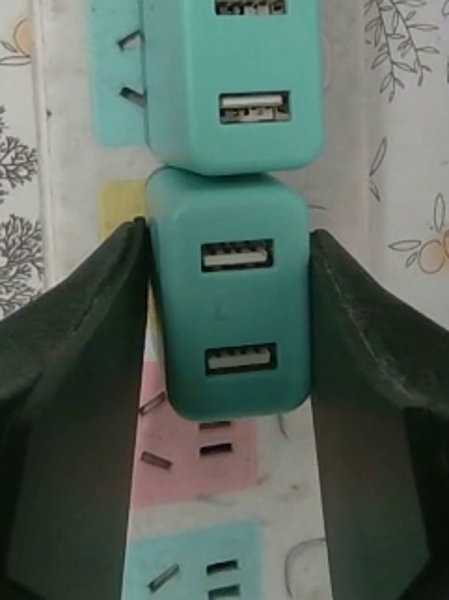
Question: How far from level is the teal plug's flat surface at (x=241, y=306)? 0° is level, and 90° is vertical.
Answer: 8°.

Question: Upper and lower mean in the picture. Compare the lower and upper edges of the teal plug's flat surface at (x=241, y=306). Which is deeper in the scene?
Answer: The lower edge.

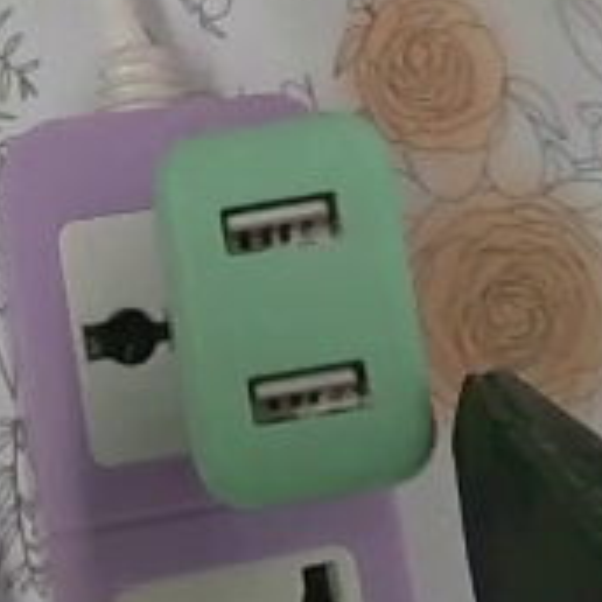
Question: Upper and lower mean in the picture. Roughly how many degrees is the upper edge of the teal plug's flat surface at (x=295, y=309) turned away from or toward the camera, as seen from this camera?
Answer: 1° away from the camera.

